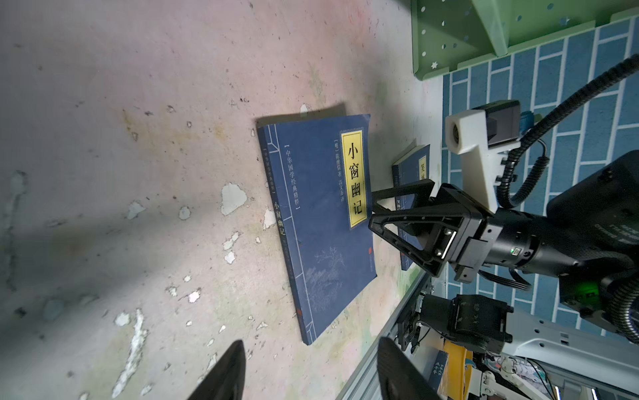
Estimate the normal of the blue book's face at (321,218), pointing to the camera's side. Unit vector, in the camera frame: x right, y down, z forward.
[0.71, 0.06, -0.70]
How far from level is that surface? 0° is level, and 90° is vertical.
6 deg
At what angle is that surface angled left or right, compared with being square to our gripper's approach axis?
Right by 44 deg
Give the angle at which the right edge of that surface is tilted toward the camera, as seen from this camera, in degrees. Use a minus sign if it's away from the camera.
-46
